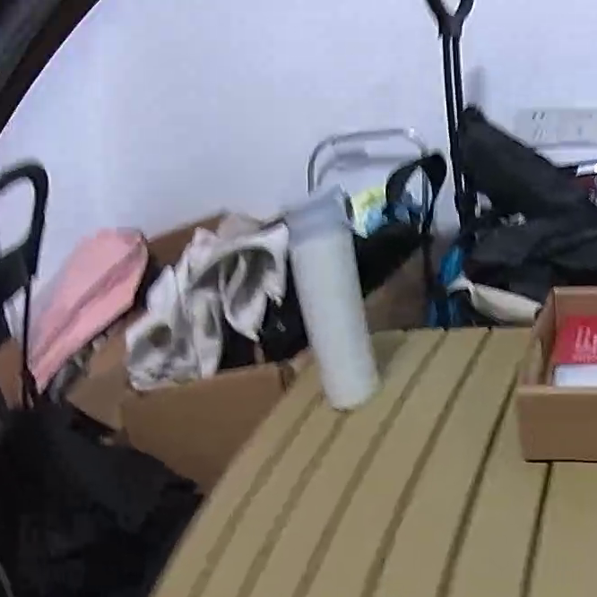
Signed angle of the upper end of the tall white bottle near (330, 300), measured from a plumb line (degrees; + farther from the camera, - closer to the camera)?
-1

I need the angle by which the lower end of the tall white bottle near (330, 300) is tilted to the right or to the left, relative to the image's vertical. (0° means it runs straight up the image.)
to the right by 11°

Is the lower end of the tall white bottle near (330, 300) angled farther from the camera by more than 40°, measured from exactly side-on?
no

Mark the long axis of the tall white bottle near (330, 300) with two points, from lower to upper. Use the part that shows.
(356, 408) and (313, 191)

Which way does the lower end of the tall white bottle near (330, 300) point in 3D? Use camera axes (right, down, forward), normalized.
(0.27, 0.91, 0.30)

